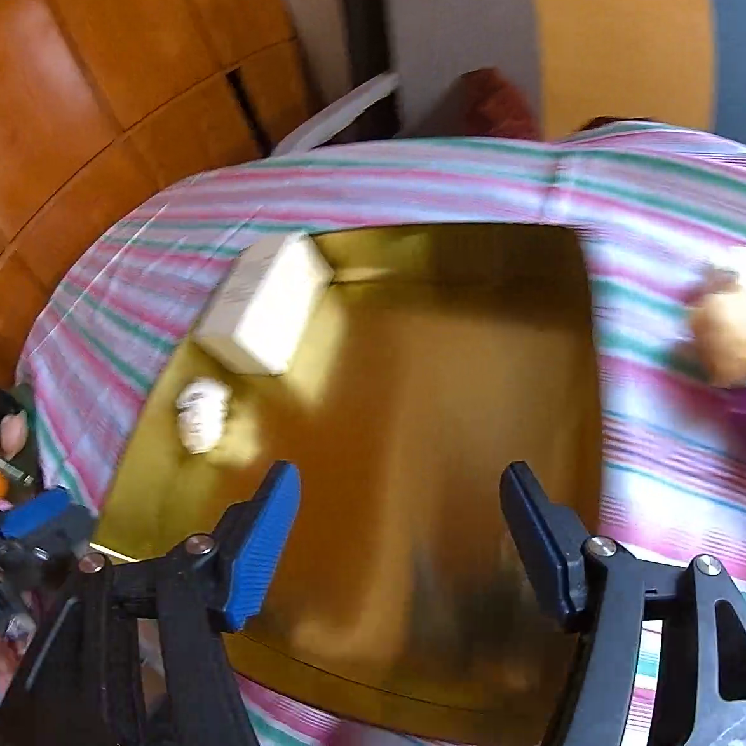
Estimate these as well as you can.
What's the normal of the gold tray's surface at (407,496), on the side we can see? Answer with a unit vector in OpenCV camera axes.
(-0.30, -0.53, -0.79)

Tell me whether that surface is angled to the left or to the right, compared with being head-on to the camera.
left

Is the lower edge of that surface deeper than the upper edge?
no

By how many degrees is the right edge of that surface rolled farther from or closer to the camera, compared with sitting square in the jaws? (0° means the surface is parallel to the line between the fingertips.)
15° closer

